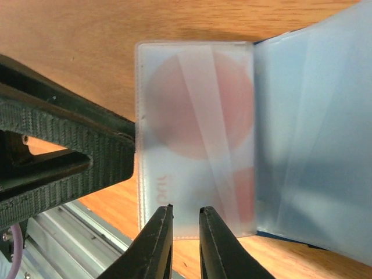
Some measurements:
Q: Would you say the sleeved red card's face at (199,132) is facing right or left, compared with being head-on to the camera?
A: Right.
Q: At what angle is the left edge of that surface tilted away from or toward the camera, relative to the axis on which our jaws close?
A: Toward the camera by 9°.
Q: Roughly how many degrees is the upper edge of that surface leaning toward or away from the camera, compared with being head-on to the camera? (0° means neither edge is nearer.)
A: Away from the camera by 4°.
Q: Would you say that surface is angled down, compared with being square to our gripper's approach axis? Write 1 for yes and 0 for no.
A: 0
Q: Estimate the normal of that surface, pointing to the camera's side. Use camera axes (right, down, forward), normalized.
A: (0.16, -0.03, -0.99)
